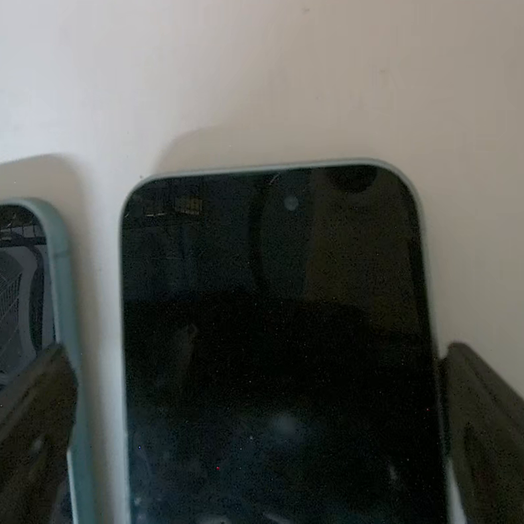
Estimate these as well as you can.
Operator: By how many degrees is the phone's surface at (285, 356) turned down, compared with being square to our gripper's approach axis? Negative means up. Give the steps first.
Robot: Normal (right, down, forward): x=-0.19, y=0.18, z=-0.97
Fingers: x=-0.02, y=-0.70, z=0.72
Result: -34
